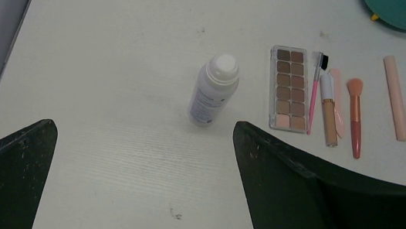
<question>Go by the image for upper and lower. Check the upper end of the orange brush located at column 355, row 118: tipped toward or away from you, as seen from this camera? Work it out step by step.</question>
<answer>Ends: upper column 354, row 78; lower column 357, row 158
Axis, lower to upper (right, down, forward): [0.16, -0.93, 0.32]
Result: Away from me.</answer>
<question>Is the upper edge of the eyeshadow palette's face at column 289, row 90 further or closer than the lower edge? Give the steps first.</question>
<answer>Normal (right, down, forward): [0.13, -0.29, -0.95]
Result: Further.</answer>
